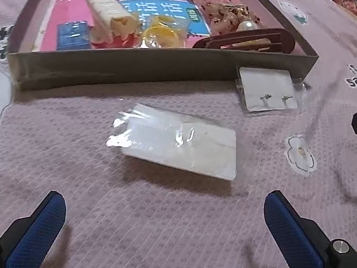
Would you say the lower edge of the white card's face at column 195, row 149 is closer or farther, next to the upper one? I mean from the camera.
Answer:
closer
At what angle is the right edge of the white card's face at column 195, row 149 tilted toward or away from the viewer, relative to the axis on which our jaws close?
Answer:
14° away
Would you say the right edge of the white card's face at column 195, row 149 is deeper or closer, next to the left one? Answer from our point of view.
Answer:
deeper
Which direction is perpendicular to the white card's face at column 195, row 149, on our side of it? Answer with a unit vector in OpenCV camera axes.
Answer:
(0.30, -0.43, -0.85)
